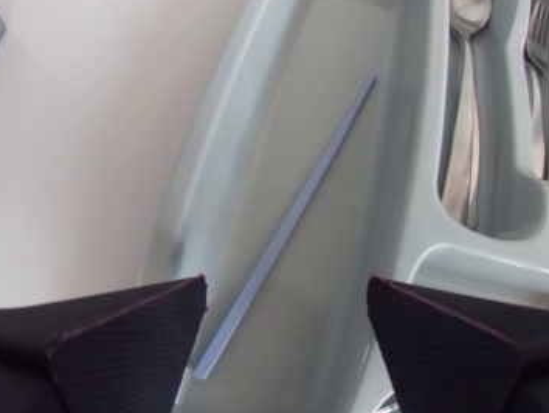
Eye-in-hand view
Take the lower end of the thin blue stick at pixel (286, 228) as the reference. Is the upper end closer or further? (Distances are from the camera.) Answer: Further.
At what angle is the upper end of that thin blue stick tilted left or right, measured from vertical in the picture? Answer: Right by 30 degrees.
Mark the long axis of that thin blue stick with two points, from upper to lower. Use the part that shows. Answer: (373, 76) and (197, 378)
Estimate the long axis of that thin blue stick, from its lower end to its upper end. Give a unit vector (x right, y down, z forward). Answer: [0.50, -0.83, 0.27]
